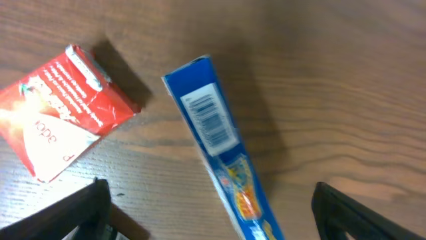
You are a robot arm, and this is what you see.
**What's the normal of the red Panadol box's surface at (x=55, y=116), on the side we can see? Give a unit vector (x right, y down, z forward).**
(0.18, 0.05, -0.98)

